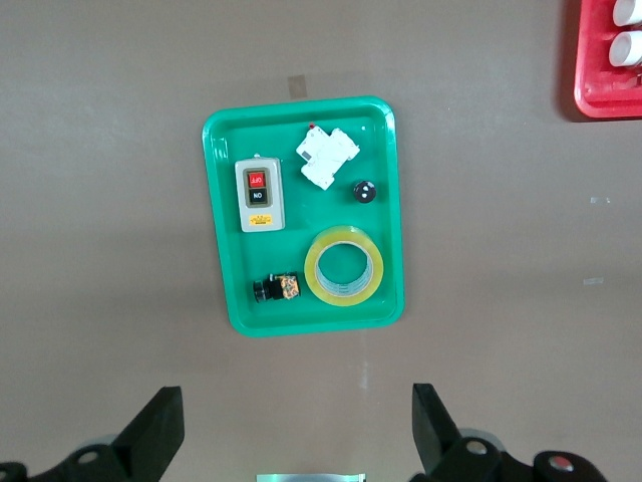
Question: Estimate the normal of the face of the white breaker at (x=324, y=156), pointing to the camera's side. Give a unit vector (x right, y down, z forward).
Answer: x=-0.02, y=0.19, z=-0.98

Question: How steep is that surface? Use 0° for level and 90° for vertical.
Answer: 1 deg

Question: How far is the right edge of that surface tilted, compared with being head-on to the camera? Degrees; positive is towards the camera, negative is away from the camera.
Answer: 1

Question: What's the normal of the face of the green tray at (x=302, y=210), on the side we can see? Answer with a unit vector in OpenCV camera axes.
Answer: x=-0.01, y=0.21, z=-0.98

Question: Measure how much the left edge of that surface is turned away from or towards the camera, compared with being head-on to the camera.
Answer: away by 3 deg

